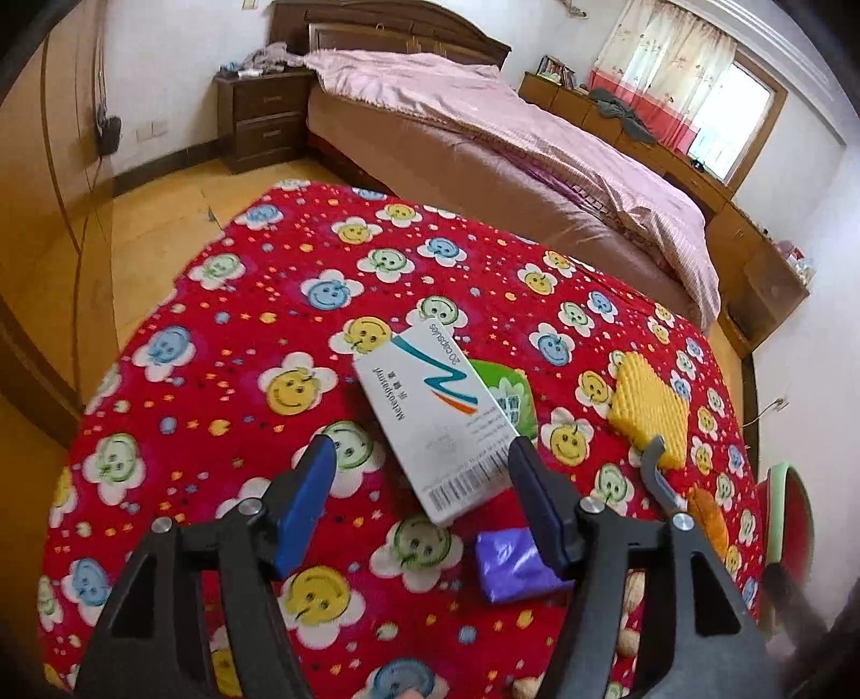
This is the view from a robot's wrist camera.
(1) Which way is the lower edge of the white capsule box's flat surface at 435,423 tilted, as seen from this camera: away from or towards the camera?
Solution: Towards
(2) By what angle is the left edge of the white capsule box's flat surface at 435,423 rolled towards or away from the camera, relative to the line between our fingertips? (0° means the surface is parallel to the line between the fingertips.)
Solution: Away by 14°
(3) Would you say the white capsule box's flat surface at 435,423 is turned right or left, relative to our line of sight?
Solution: Left
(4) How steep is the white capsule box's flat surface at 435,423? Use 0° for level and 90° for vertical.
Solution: 29°
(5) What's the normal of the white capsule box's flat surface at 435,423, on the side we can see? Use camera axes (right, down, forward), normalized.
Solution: (-0.23, -0.47, -0.85)
